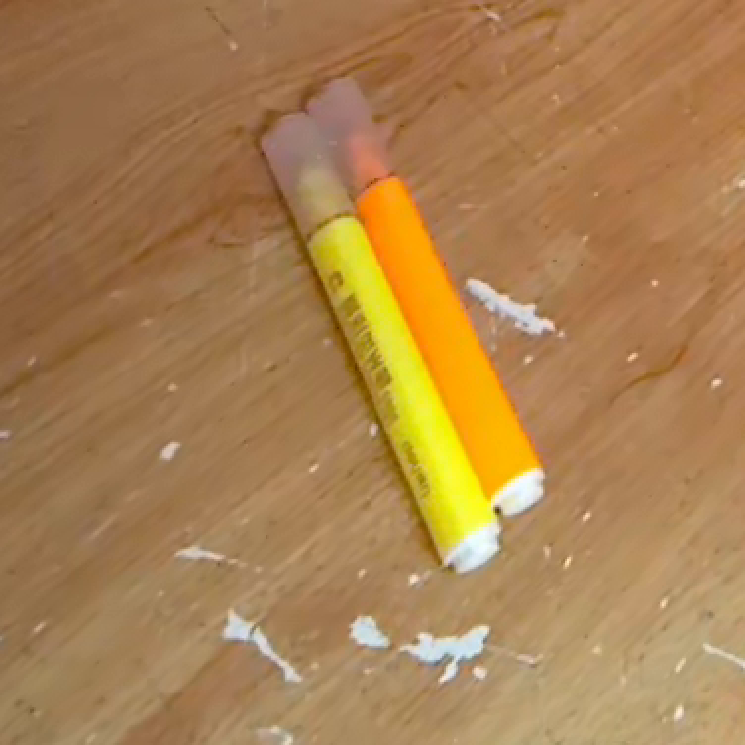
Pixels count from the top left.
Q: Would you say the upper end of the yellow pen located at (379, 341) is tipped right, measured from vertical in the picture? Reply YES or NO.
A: NO
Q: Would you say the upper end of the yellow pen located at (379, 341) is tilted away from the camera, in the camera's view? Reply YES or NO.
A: YES
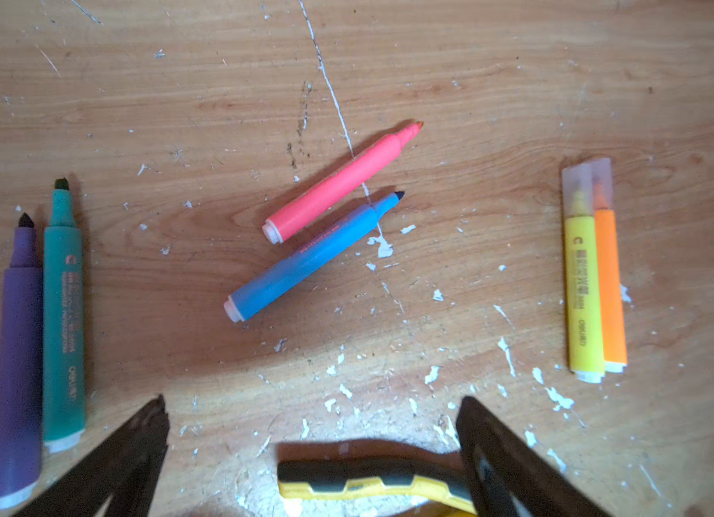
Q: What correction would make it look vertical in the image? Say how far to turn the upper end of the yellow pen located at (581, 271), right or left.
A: turn it 3 degrees right
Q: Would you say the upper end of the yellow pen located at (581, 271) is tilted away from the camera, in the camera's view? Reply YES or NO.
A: YES
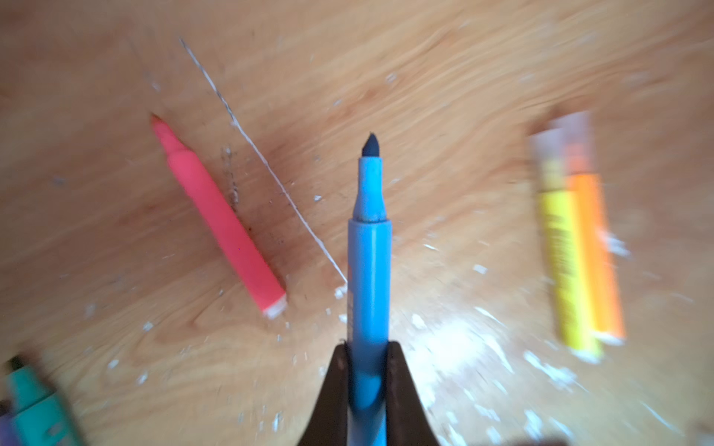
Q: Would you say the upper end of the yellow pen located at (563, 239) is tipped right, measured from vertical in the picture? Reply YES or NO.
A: NO
